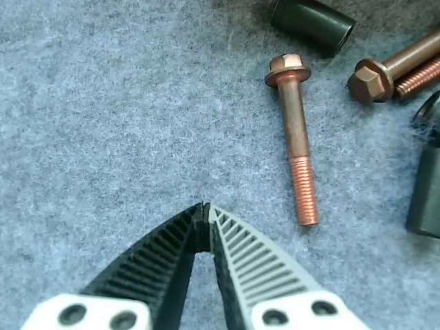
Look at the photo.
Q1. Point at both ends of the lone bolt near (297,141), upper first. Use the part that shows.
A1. (284,54) and (309,225)

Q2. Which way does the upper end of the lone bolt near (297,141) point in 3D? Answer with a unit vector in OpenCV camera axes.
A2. x=-0.11, y=-0.99, z=0.12

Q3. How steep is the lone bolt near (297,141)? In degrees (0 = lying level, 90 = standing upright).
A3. 3°.

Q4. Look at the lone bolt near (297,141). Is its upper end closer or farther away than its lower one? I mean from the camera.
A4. Farther away.

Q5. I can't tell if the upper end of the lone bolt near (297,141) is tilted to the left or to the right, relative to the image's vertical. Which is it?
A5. To the left.

